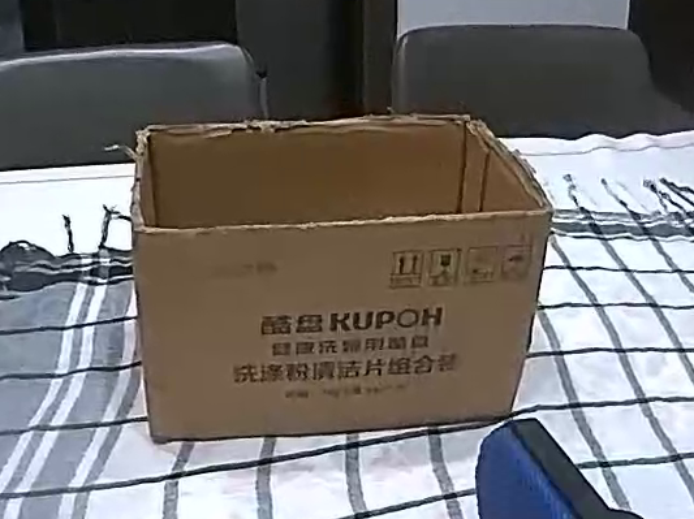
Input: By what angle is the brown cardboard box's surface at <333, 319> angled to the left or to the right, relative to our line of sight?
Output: 10 degrees right
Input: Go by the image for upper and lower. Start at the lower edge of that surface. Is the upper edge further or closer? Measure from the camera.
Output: closer
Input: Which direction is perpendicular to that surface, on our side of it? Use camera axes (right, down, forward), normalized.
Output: (0.16, 0.52, -0.84)
